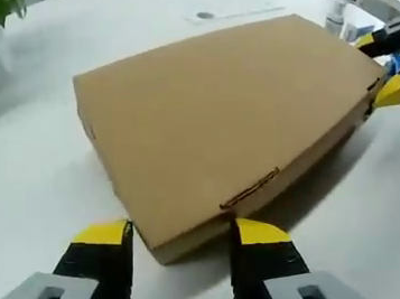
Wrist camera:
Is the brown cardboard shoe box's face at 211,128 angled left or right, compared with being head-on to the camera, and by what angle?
right by 5 degrees
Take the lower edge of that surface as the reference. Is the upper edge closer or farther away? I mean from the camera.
farther away
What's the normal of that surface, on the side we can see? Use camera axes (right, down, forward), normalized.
(0.04, -0.58, -0.82)
